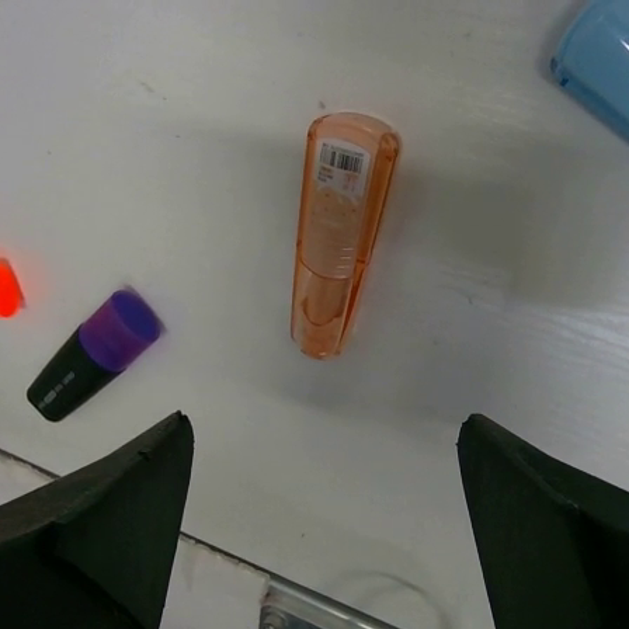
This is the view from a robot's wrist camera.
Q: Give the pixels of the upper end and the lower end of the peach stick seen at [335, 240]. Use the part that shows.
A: [359, 113] and [312, 358]
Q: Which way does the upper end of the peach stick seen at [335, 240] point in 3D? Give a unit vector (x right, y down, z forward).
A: (0.15, -0.81, -0.56)
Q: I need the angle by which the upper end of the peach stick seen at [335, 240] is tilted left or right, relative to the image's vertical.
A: right by 11 degrees
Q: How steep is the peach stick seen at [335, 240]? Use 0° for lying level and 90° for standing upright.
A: 3 degrees
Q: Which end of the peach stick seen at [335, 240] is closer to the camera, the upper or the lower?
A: upper
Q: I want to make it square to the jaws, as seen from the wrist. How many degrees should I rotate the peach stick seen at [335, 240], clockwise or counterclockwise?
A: turn it counterclockwise by 10 degrees
